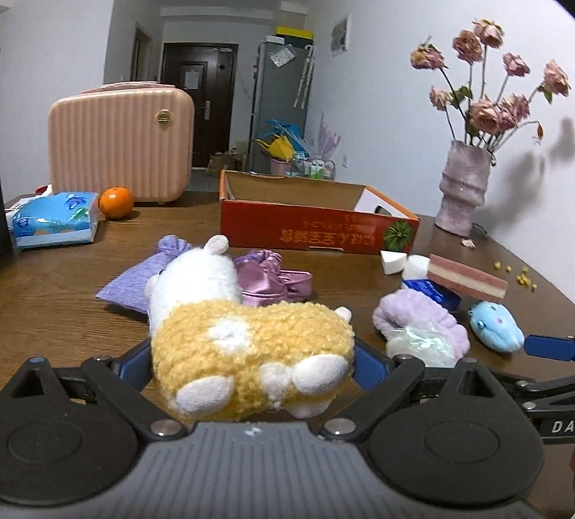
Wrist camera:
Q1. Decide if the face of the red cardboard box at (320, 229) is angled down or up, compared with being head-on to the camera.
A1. down

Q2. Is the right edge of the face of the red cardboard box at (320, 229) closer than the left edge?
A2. no

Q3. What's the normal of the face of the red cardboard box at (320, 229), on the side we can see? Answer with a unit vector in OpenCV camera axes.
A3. [0.19, 0.50, -0.85]

